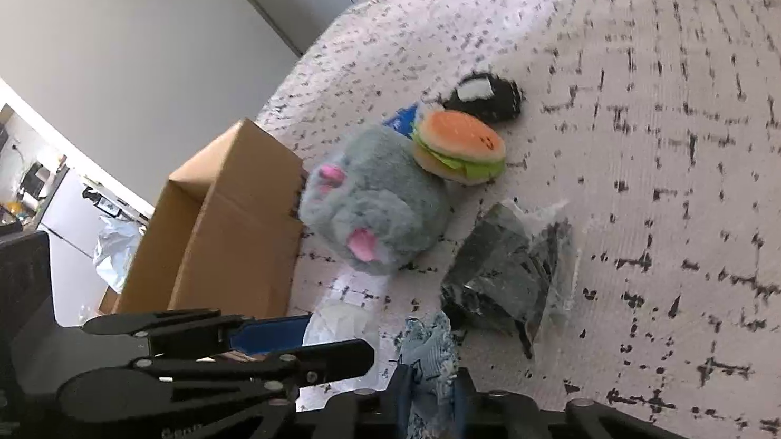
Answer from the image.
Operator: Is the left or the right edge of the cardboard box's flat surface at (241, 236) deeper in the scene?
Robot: the right edge
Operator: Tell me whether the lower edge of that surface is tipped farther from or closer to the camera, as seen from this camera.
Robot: closer to the camera
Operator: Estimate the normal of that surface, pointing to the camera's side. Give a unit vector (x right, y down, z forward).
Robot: (0.83, -0.28, -0.49)
